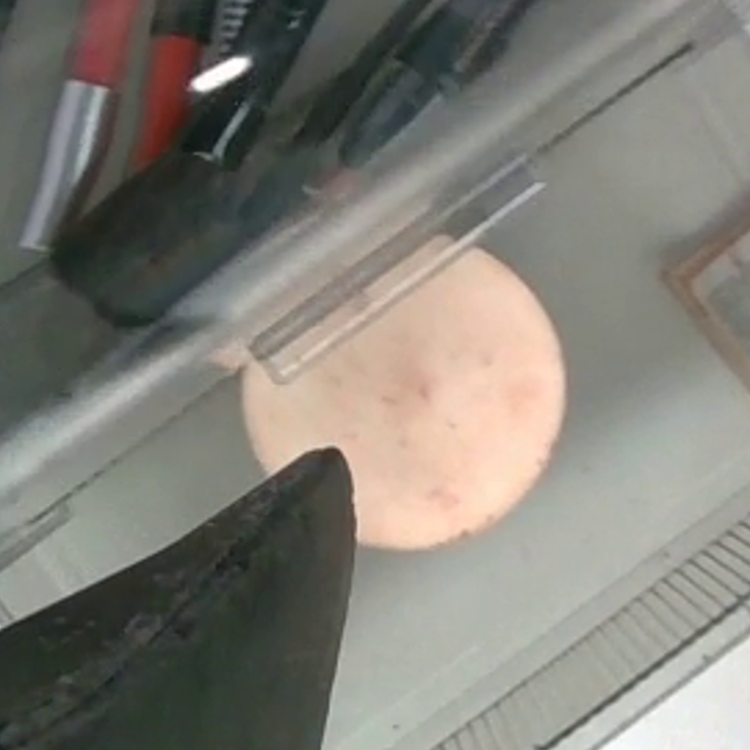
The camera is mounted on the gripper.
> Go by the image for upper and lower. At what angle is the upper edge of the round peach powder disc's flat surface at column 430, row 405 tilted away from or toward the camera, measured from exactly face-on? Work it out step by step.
Normal (right, down, forward): x=0.02, y=0.04, z=-1.00
Result: 4 degrees toward
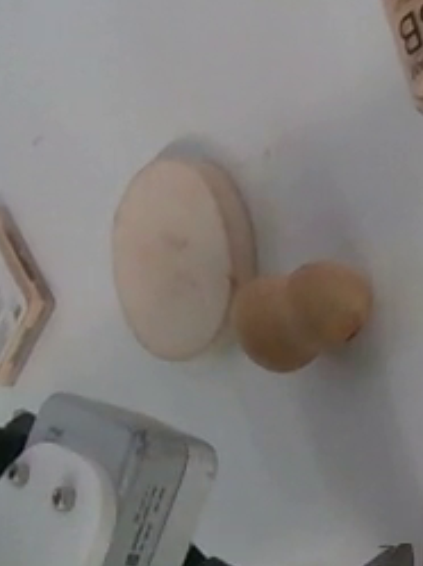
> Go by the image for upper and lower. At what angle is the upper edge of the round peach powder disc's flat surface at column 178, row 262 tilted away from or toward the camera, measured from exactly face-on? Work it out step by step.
Normal (right, down, forward): x=-0.80, y=-0.01, z=-0.60
Result: 2 degrees away
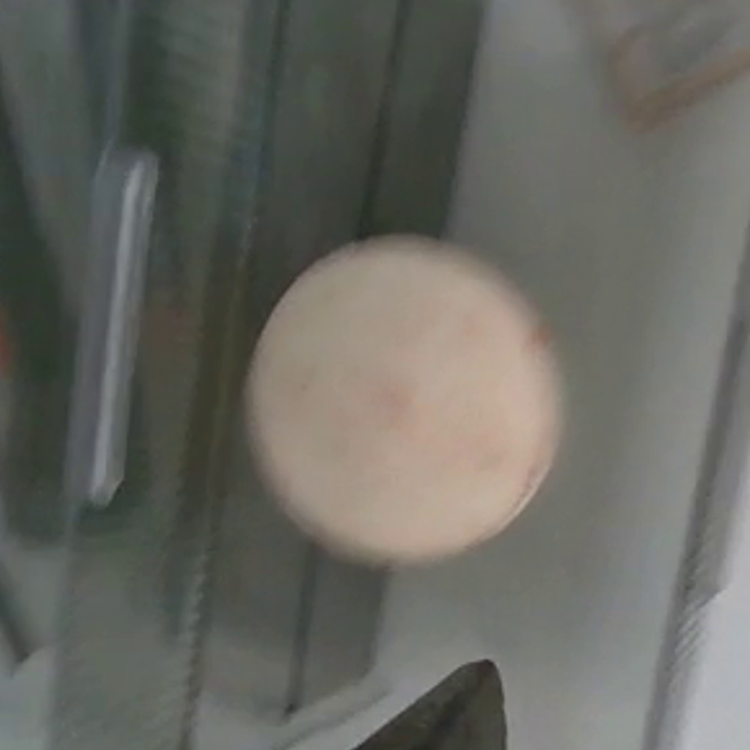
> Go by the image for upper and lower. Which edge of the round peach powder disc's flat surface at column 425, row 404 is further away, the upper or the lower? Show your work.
Normal (right, down, forward): x=-0.25, y=0.13, z=-0.96
Result: Lower
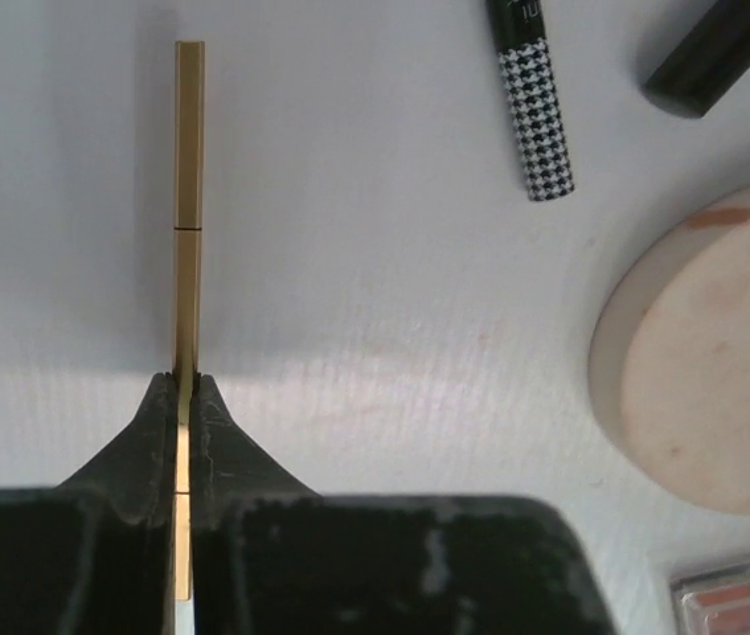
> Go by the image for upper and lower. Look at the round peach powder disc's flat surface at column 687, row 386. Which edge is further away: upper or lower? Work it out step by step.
Normal (right, down, forward): x=0.23, y=0.36, z=-0.90
Result: Lower
